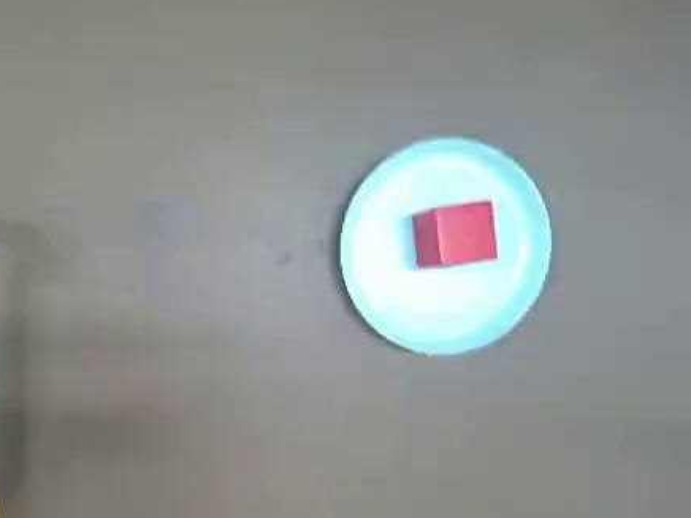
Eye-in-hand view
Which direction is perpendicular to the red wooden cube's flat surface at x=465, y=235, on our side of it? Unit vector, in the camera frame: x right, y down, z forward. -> x=0.22, y=-0.05, z=-0.97
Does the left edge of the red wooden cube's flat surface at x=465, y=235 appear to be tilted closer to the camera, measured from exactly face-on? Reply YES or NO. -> YES
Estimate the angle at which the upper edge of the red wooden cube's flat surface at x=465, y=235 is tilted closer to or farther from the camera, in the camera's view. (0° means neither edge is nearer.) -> 5 degrees farther from the camera
